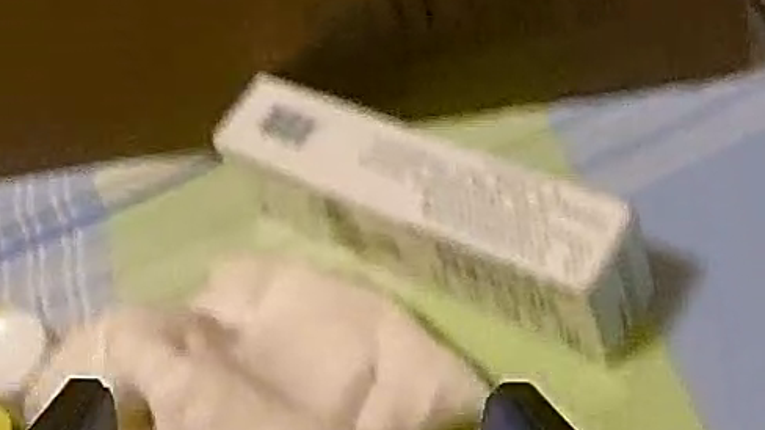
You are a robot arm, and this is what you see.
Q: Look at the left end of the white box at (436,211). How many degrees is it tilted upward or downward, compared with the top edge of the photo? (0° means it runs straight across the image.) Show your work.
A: Ends: left (220,120); right (651,301)
Result: up by 23 degrees
